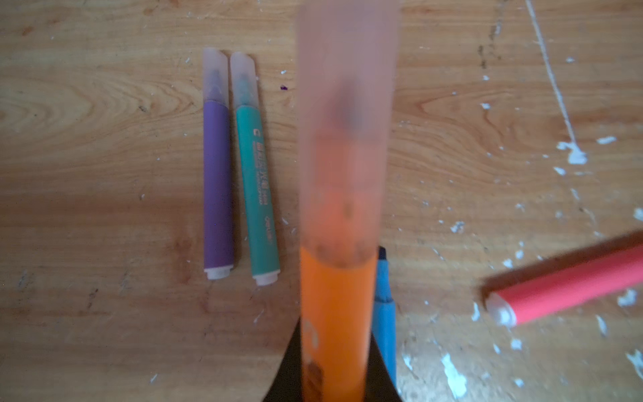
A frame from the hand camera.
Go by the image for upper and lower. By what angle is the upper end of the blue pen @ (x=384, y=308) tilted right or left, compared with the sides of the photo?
4 deg left
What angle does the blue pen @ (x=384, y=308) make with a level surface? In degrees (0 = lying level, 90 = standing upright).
5 deg
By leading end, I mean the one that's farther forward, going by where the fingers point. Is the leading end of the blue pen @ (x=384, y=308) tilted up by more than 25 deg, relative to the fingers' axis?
yes
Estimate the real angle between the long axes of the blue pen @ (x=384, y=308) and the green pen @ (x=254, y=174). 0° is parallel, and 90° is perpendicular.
10 deg
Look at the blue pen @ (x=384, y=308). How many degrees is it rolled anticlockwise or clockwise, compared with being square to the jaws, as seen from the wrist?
1 deg anticlockwise
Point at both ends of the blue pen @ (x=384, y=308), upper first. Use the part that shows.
(x=380, y=246) and (x=390, y=386)
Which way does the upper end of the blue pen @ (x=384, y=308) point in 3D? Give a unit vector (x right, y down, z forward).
(-0.01, -0.97, 0.24)
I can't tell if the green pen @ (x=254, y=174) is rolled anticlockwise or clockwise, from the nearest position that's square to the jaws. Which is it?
anticlockwise
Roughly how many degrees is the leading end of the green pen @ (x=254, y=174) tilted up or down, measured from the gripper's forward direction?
51 deg up
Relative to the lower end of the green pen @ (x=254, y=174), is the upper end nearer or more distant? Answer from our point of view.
more distant
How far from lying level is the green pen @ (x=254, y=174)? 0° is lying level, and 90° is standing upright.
1 deg
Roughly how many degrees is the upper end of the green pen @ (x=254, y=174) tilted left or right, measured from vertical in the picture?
6 deg left
